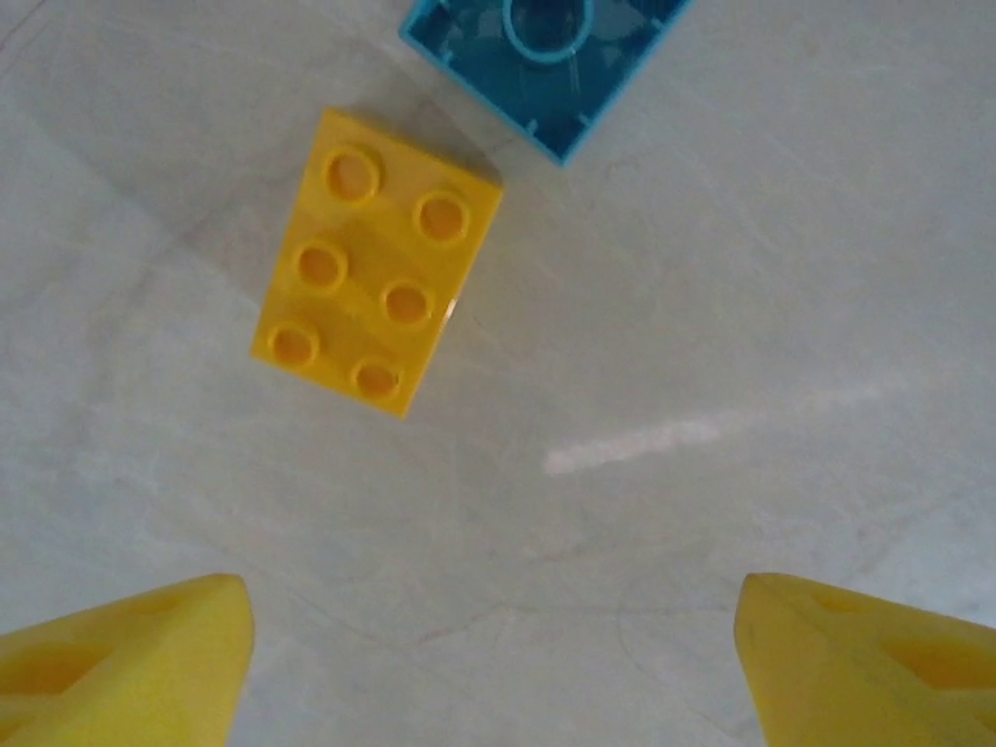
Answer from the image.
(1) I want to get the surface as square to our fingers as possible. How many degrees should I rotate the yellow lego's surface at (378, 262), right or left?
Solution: Turn it right by 3°.
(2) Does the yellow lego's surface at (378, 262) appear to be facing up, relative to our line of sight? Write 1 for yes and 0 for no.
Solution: 0
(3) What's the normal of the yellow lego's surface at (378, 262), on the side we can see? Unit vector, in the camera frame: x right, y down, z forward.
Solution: [-0.04, 0.40, -0.92]
